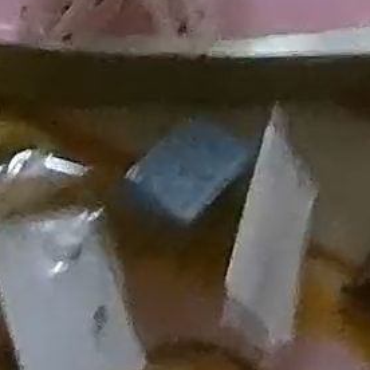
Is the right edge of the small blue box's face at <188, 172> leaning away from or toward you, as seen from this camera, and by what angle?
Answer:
away by 12 degrees
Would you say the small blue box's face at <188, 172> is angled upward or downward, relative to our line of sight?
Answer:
up
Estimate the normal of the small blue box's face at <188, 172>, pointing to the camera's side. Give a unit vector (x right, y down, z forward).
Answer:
x=0.18, y=-0.48, z=-0.86
